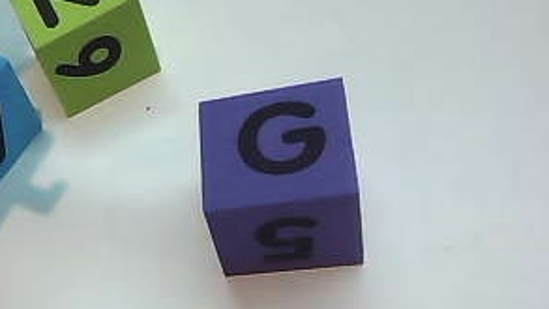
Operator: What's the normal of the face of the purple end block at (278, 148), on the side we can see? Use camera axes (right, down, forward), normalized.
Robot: [-0.11, -0.57, -0.82]
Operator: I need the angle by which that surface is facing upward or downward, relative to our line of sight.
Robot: Upward by 35 degrees
